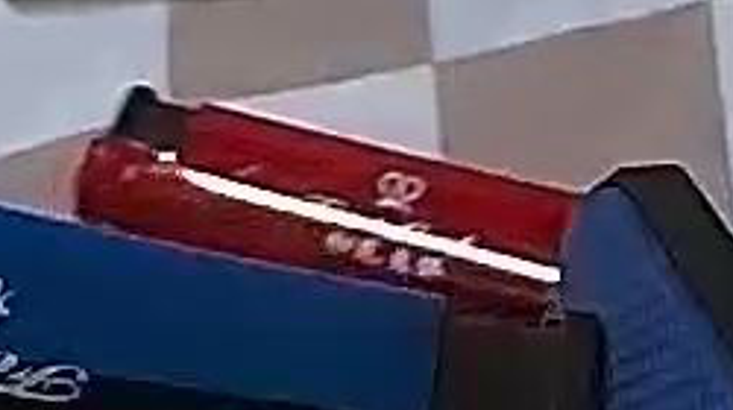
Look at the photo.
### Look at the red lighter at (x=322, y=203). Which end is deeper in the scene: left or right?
The left end

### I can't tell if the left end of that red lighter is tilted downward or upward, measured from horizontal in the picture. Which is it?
Up

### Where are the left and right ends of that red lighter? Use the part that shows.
(x=77, y=151) and (x=568, y=249)

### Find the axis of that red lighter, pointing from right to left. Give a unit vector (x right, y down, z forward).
[-0.94, -0.19, 0.29]

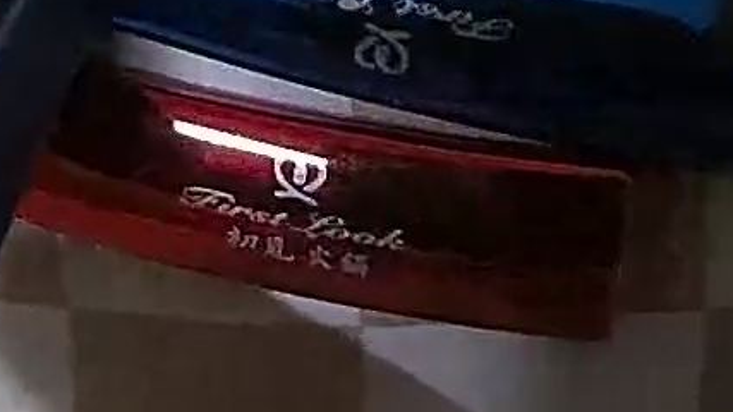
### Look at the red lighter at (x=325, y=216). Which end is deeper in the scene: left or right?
The left end

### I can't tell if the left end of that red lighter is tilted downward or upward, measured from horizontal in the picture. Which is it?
Up

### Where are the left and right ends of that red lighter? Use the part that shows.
(x=38, y=137) and (x=620, y=264)

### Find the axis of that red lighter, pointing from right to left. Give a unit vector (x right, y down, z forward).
[-0.97, -0.20, 0.13]

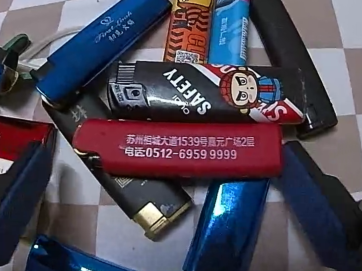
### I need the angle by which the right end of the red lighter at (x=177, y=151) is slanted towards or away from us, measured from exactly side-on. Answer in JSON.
{"direction": "none", "degrees": 0}

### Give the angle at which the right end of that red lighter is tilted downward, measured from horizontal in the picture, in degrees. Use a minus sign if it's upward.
1

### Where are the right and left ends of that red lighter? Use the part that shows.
(x=282, y=148) and (x=72, y=146)

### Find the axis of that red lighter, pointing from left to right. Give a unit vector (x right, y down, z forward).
[1.00, 0.01, 0.02]

